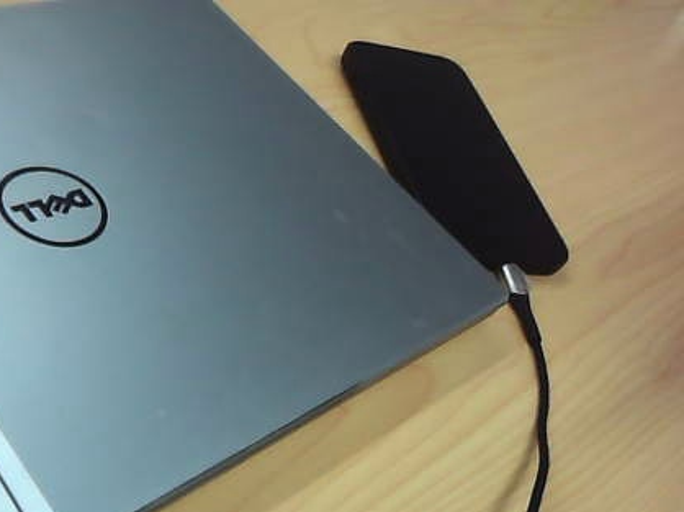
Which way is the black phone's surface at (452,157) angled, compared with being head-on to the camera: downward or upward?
up

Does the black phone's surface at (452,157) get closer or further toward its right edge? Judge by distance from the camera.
further

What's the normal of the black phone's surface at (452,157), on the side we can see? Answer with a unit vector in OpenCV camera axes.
x=0.44, y=-0.67, z=-0.59

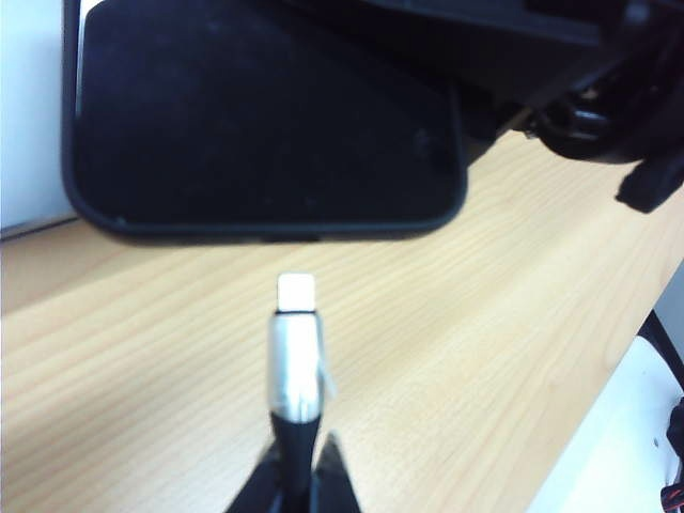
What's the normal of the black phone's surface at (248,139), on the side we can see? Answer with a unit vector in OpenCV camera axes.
x=0.31, y=-0.23, z=-0.92

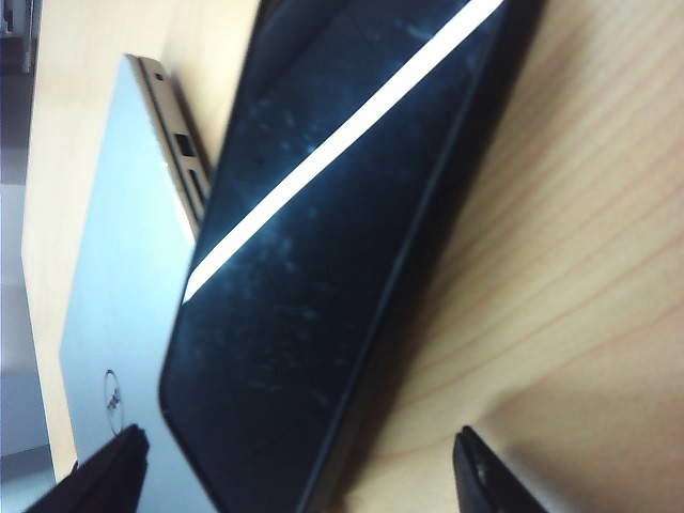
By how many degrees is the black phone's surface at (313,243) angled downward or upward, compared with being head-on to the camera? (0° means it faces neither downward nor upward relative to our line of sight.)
up by 3°

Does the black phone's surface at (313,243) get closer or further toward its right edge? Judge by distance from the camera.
closer

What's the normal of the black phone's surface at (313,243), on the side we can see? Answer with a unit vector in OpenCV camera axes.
x=-0.69, y=-0.01, z=-0.73

